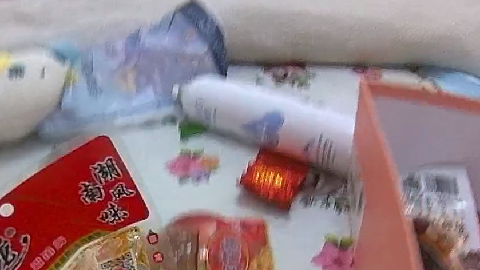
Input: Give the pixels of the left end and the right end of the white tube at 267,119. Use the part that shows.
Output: 176,91 and 355,153
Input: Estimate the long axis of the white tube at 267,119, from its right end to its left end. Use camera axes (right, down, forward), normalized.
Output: x=-0.84, y=-0.29, z=0.47
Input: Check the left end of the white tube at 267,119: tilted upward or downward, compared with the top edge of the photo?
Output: upward
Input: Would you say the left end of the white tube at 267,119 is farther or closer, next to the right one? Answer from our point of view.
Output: farther
